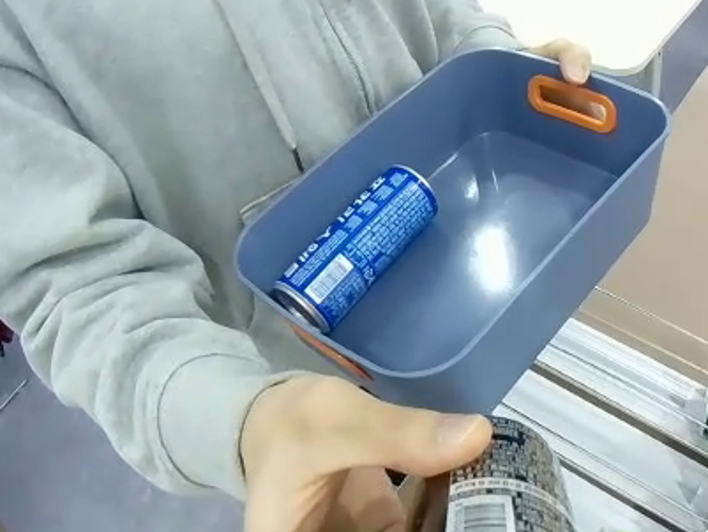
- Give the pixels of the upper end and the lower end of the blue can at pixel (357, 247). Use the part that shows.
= (422, 178) and (295, 318)
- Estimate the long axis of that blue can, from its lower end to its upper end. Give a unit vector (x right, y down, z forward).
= x=0.62, y=-0.70, z=0.35
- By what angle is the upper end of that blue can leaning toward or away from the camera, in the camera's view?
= Away from the camera by 23°.
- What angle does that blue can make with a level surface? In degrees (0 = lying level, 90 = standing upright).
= 2°.
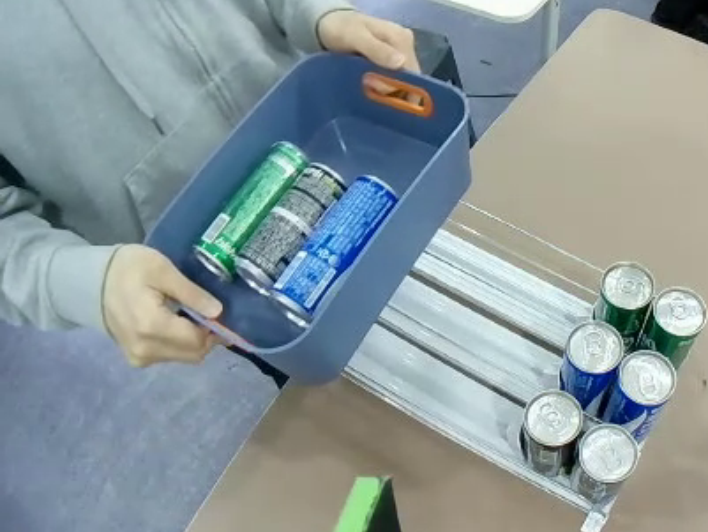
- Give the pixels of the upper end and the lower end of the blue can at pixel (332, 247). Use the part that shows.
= (381, 182) and (283, 313)
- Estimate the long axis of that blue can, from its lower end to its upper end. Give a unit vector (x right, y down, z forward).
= x=0.57, y=-0.77, z=0.28
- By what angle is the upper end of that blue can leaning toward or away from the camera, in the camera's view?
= Away from the camera by 17°.
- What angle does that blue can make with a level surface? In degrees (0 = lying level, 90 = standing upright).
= 3°.
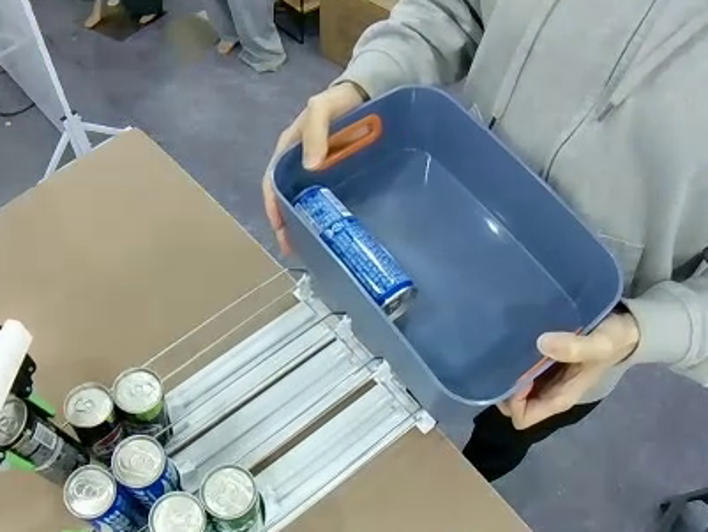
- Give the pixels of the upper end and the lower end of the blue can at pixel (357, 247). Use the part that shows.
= (304, 190) and (408, 306)
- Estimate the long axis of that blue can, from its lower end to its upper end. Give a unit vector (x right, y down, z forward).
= x=-0.61, y=-0.70, z=0.37
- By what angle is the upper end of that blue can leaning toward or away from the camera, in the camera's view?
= Away from the camera by 23°.
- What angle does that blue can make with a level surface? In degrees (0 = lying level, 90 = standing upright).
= 3°.
